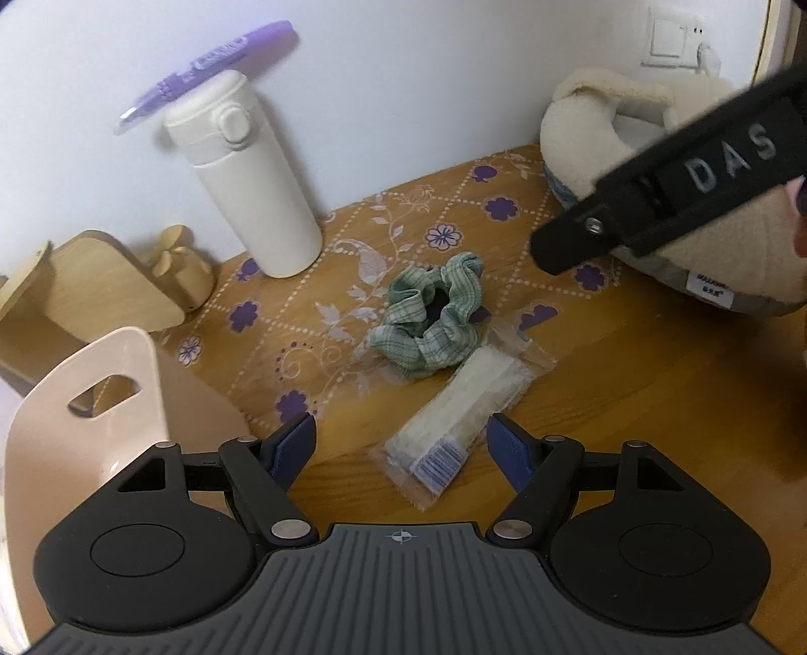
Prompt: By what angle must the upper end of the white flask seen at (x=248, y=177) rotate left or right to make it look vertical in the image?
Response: turn it right by 28°

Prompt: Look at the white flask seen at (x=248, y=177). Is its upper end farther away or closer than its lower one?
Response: closer

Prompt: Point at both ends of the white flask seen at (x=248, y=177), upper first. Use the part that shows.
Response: (x=200, y=83) and (x=301, y=271)

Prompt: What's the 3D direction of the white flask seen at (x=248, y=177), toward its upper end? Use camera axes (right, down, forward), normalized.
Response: x=-0.13, y=-0.47, z=-0.87

